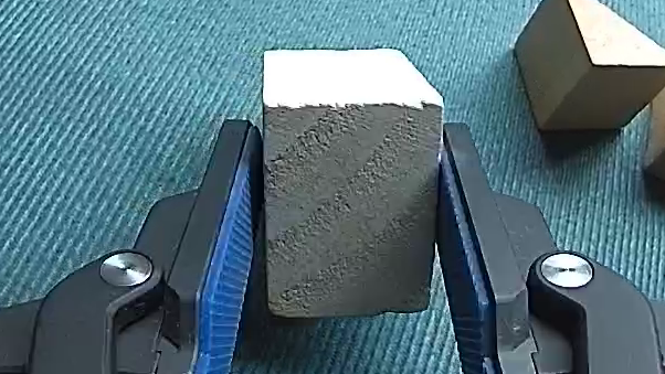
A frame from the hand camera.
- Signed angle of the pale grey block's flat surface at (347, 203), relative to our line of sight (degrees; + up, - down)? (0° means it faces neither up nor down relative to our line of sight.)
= -24
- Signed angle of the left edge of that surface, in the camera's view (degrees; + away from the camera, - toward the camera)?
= -4
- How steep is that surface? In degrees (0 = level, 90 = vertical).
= 47°
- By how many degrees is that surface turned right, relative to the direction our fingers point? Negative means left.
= 3
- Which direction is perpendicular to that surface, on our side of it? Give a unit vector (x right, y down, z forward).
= x=0.05, y=0.38, z=-0.92
